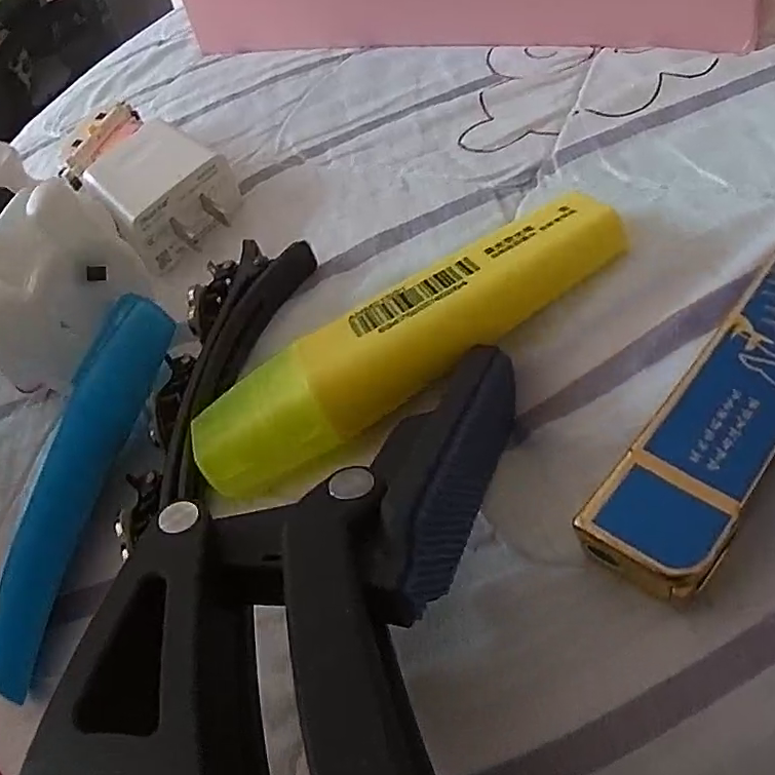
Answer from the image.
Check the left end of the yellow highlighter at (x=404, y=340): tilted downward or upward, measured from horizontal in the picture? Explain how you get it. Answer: Ends: left (x=199, y=471); right (x=614, y=208)
Result: Down.
